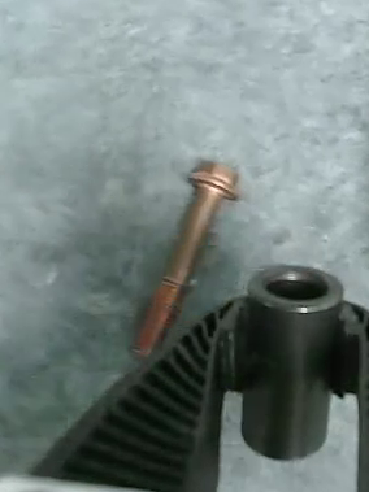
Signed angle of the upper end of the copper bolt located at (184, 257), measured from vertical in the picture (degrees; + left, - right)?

-21

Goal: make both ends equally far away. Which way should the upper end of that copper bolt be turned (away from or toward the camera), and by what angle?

turn it toward the camera by 7°

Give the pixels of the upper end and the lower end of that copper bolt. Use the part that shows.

(220, 163) and (145, 357)

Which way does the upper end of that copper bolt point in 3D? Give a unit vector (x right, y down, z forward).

(0.35, -0.93, 0.13)

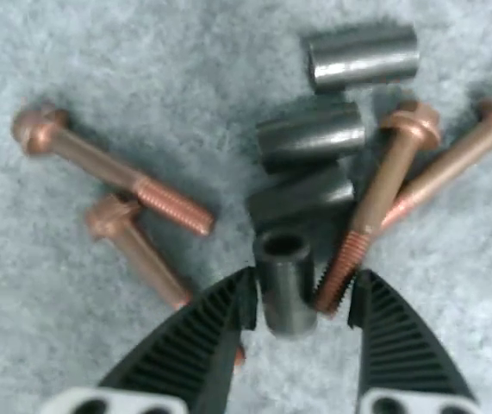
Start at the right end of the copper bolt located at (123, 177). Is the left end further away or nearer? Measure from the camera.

further away

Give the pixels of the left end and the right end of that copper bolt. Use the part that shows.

(16, 115) and (212, 227)

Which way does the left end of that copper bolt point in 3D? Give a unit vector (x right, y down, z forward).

(-0.86, -0.50, 0.08)

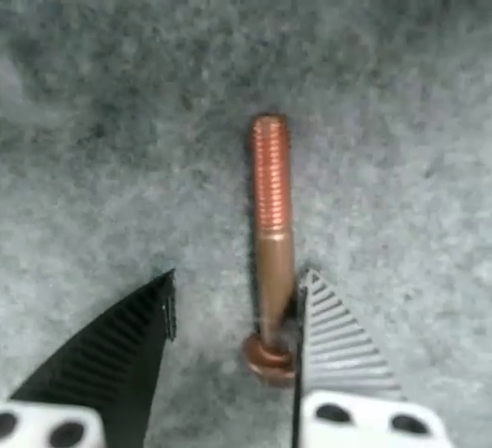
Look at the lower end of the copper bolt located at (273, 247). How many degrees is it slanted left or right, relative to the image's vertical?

left by 1°

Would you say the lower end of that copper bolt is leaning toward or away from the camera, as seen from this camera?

away from the camera

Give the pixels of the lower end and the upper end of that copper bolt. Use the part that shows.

(270, 384) and (277, 115)

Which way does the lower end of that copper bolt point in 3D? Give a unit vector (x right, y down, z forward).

(0.00, 0.93, 0.37)

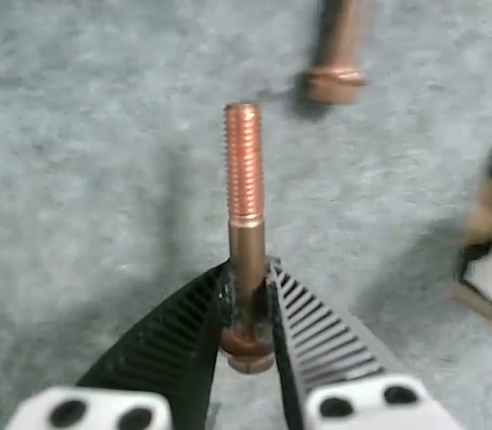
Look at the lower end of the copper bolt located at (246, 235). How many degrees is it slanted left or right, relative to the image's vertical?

right by 1°

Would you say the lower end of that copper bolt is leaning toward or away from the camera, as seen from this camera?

away from the camera

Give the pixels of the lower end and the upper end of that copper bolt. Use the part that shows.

(249, 372) and (243, 103)

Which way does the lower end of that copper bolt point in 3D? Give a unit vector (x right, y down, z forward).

(0.02, 0.97, 0.25)

